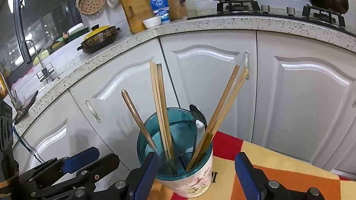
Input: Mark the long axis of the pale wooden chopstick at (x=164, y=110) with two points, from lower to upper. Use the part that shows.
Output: (x=172, y=158) and (x=159, y=63)
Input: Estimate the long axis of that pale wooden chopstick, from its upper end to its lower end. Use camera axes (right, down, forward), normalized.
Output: [0.12, 0.99, 0.07]
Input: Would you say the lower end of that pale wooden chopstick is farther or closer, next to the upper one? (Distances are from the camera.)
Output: farther
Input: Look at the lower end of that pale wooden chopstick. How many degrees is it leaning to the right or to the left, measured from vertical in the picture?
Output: 8 degrees right
